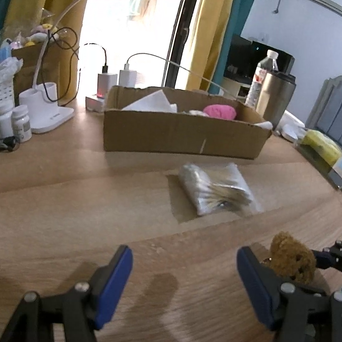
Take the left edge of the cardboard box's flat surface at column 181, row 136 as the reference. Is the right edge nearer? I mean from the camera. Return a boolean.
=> False
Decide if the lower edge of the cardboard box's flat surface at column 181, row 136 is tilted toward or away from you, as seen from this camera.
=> Away from me
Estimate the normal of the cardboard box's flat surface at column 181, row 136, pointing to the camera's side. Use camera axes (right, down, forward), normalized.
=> [0.12, 0.74, -0.66]
